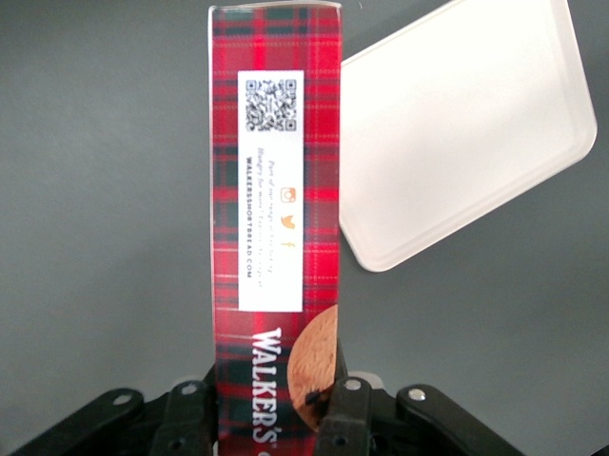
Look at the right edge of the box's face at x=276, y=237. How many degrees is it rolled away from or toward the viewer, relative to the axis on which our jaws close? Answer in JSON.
{"direction": "toward", "degrees": 2}
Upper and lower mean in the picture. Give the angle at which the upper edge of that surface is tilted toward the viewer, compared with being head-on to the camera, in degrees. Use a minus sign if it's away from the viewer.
5
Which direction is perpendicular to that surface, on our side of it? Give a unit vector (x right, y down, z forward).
(-0.04, 0.07, -1.00)
